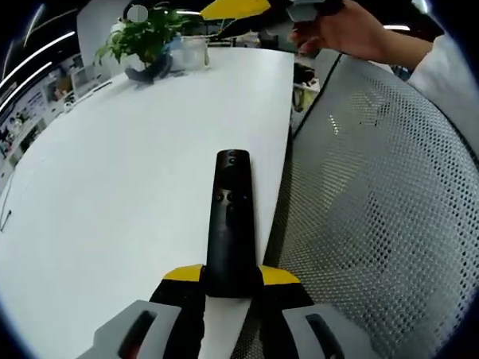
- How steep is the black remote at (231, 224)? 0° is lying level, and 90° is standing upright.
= 2°
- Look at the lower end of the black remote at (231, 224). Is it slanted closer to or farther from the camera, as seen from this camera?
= Closer
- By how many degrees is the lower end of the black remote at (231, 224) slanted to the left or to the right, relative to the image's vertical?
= Left by 2°
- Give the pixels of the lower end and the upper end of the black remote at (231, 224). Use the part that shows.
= (229, 297) and (234, 149)
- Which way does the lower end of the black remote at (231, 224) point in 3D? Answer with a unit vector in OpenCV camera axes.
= [-0.01, 0.80, -0.60]
